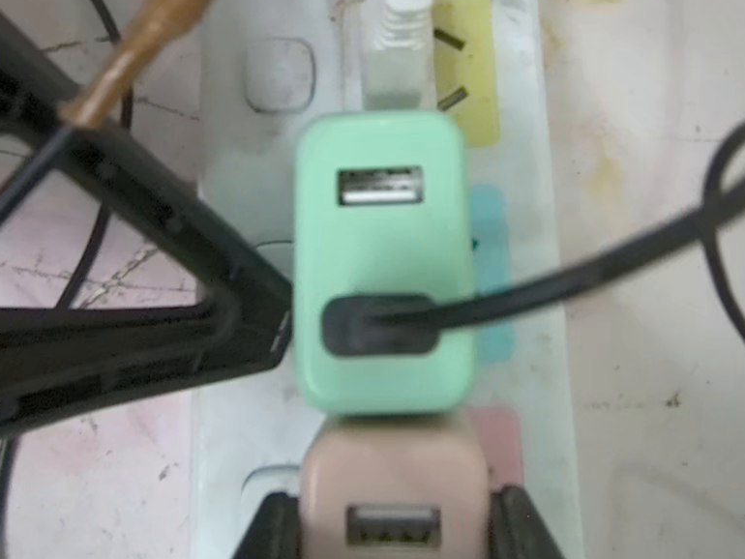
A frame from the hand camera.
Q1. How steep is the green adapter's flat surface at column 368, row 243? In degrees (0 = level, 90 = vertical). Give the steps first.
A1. Normal (right, down, forward): x=-0.14, y=-0.12, z=-0.98
Up: x=-0.02, y=-0.05, z=-1.00
Result: 8°

